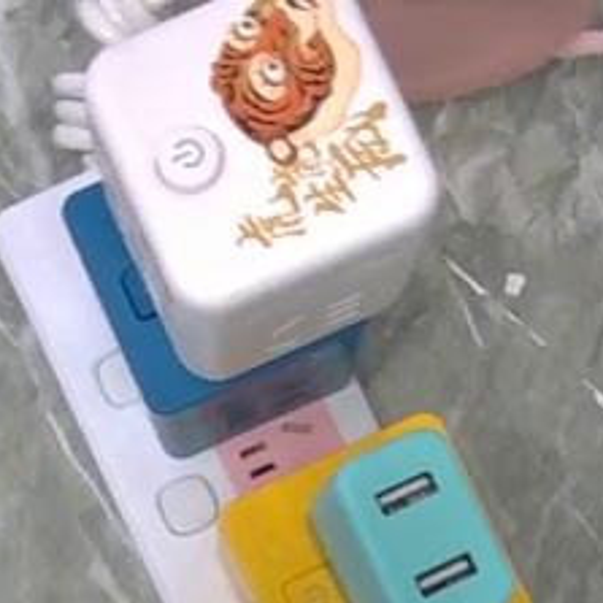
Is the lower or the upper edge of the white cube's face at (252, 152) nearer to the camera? Lower.
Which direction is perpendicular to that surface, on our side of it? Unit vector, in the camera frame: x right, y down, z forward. [0.06, -0.32, -0.95]
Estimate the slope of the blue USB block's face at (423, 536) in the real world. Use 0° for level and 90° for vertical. 6 degrees.
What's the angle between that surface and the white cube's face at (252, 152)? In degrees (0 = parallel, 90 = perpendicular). 6 degrees.
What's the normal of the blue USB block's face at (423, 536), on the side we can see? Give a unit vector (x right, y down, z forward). [0.06, -0.22, -0.97]
